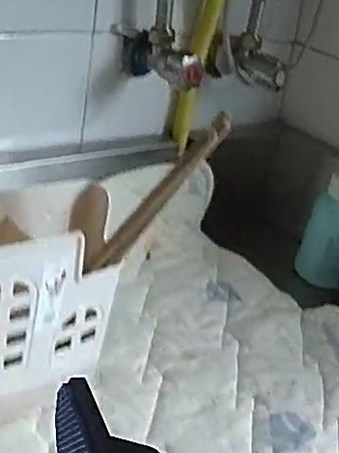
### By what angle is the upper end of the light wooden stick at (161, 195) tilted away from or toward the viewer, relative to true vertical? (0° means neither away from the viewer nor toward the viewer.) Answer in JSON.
{"direction": "toward", "degrees": 15}

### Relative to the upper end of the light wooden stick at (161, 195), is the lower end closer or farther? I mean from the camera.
farther

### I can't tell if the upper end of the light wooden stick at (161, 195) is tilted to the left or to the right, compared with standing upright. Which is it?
right

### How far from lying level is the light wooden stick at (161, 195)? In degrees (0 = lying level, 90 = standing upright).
63 deg

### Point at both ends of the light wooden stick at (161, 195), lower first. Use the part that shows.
(92, 273) and (227, 115)

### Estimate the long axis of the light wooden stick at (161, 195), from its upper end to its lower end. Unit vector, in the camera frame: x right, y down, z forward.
x=-0.56, y=0.58, z=0.59

